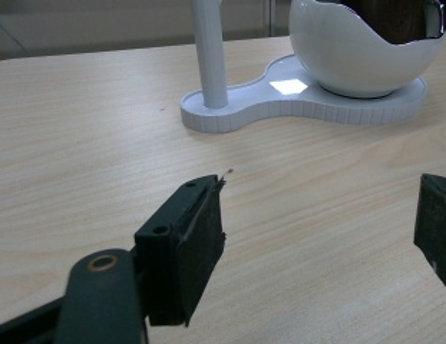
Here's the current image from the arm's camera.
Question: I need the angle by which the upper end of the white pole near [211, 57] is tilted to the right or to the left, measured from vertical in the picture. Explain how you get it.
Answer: Ends: upper [205, 0]; lower [216, 108]
Result: Left by 6°

